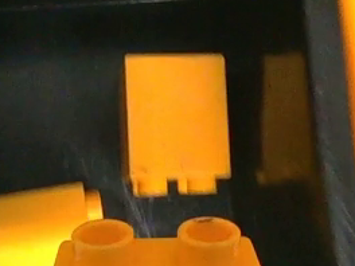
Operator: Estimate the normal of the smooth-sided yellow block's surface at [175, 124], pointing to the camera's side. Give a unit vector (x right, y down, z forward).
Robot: [0.16, -0.10, -0.98]
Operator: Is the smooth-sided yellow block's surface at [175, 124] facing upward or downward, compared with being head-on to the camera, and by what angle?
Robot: 7° up
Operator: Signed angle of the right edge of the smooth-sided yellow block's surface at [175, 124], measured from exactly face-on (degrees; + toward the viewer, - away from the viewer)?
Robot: -9
